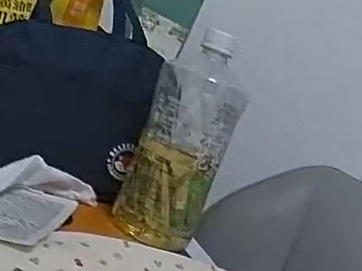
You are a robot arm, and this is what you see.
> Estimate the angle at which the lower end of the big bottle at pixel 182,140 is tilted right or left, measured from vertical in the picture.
17° left.
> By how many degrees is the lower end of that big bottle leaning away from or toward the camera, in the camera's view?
4° away.
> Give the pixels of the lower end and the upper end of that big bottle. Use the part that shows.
148,245 and 212,36
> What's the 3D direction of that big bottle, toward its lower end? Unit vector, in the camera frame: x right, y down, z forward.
[-0.31, 0.95, 0.06]
